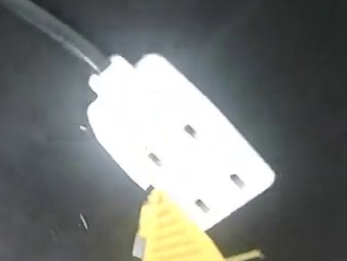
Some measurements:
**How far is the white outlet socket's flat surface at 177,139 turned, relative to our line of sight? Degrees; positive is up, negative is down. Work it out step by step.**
Normal (right, down, forward): [0.15, 0.43, -0.89]
Result: -27

